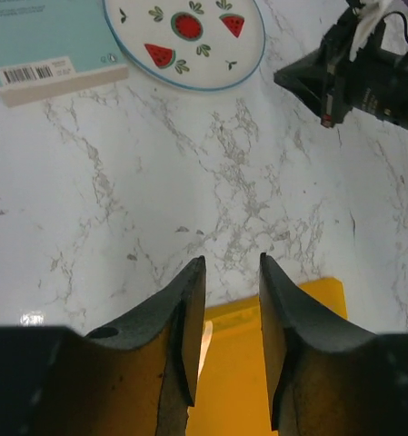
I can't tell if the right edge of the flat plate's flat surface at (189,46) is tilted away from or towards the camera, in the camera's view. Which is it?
Away from the camera.
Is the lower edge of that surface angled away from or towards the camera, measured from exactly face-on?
Towards the camera.
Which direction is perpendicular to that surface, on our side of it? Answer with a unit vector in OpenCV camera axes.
x=0.31, y=-0.20, z=-0.93
